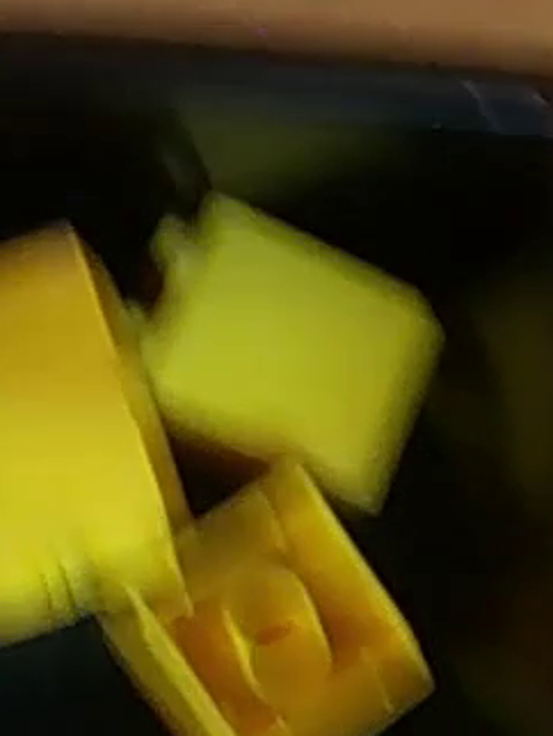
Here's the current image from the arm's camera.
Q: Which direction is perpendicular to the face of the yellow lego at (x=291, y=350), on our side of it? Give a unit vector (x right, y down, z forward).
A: (0.24, -0.16, -0.96)
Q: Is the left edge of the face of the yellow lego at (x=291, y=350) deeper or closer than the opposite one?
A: closer
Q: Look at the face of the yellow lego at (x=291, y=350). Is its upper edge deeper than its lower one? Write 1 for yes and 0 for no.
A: 1
